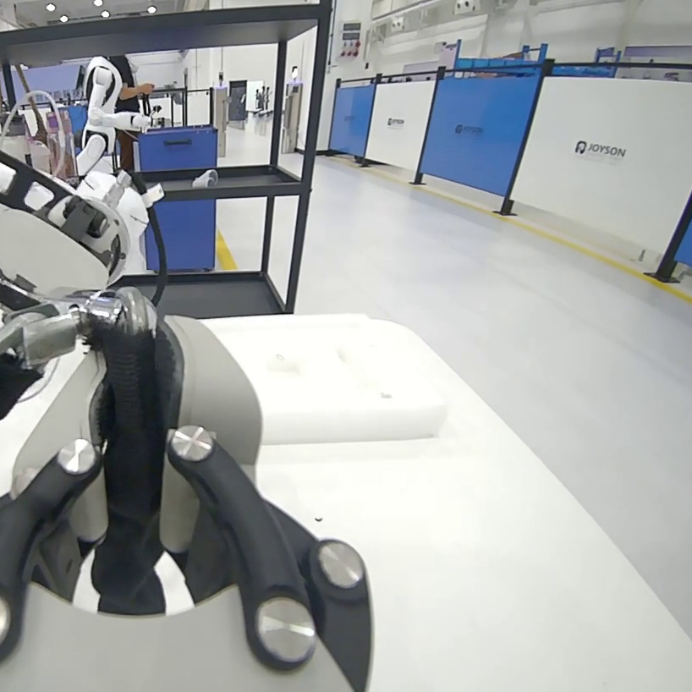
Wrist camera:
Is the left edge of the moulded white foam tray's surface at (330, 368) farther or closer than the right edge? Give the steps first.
Normal (right, down, forward): (0.18, -0.85, -0.50)
Result: closer
